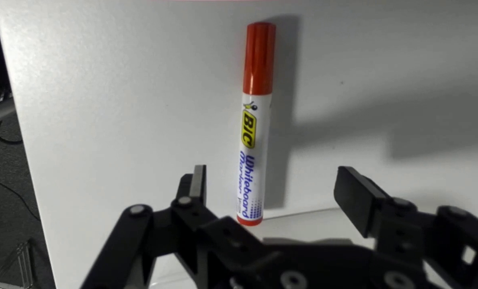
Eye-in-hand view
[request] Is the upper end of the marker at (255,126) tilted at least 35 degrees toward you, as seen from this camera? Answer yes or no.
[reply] no
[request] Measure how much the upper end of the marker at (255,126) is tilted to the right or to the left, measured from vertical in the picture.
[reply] 4 degrees to the right
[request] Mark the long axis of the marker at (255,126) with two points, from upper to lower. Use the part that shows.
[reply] (262,22) and (248,225)
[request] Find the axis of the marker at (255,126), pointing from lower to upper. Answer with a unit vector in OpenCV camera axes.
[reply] [0.04, -0.91, -0.42]
